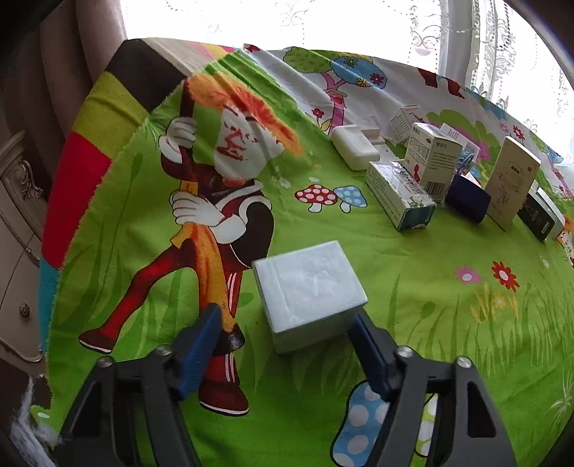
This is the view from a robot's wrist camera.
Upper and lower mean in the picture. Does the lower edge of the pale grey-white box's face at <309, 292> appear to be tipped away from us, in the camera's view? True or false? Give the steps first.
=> Normal (right, down, forward): x=-0.05, y=-0.67, z=-0.74
Result: False.
